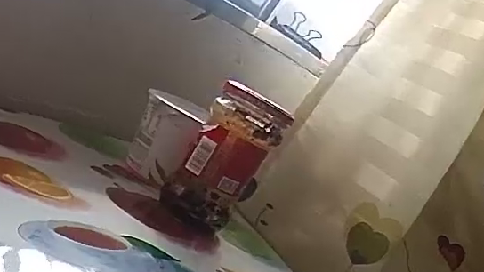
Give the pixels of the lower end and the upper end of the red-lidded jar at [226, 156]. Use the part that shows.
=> [188, 217] and [264, 96]
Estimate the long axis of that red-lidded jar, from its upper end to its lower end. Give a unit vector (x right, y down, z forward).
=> [-0.51, 0.85, 0.09]
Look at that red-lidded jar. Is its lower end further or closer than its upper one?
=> further
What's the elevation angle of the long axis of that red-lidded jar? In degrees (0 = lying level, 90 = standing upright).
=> 89°
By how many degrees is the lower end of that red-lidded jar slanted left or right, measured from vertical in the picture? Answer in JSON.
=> {"direction": "left", "degrees": 32}
